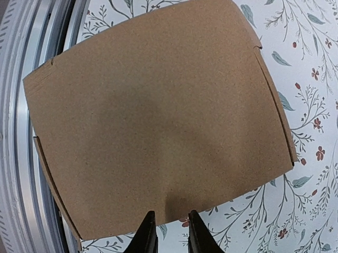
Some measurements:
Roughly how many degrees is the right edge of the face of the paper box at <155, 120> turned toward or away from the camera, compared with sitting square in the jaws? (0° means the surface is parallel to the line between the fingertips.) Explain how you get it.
Normal (right, down, forward): (-0.03, 0.03, -1.00)
Line between the fingertips: (1.00, -0.02, -0.01)
Result: Toward by 1 degree.
